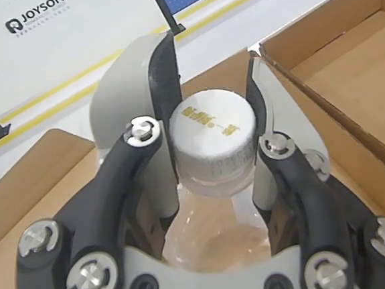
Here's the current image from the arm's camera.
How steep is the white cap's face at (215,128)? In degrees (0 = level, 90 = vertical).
12°
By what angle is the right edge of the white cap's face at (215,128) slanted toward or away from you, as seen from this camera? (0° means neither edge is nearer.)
toward me by 11°
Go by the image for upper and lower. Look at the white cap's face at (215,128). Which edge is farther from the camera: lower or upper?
the upper edge
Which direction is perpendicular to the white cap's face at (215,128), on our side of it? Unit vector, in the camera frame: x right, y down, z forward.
[-0.20, -0.59, -0.78]
